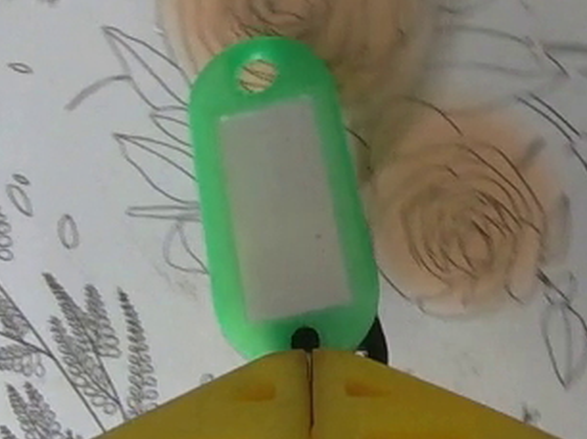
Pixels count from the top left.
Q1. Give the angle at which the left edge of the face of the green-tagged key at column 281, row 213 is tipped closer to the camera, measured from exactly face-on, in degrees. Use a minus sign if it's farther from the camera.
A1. -7

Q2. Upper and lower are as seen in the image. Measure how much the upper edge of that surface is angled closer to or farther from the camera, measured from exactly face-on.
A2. Farther by 6 deg.

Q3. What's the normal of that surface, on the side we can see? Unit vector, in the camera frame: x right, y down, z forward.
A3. (-0.11, -0.09, -0.99)

